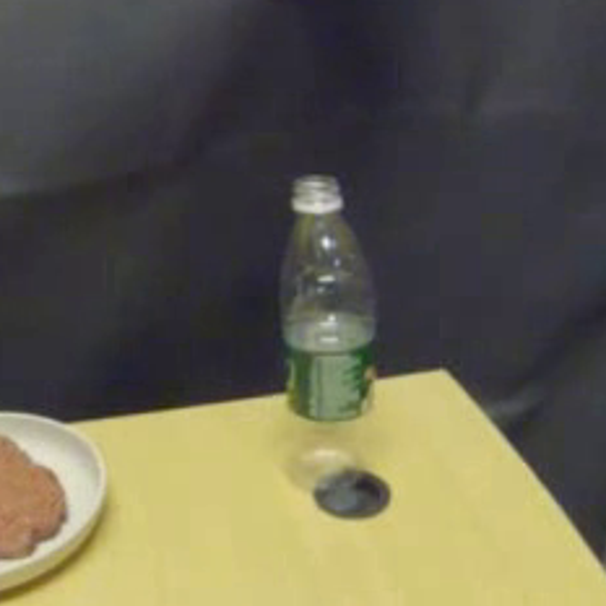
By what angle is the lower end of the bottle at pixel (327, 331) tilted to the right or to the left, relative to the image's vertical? 0°
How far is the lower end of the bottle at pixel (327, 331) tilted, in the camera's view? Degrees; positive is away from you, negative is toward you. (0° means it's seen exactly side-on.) 12
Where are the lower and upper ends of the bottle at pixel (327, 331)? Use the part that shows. (320, 488) and (318, 175)
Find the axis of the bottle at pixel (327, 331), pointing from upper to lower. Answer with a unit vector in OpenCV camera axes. x=0.01, y=0.99, z=0.17
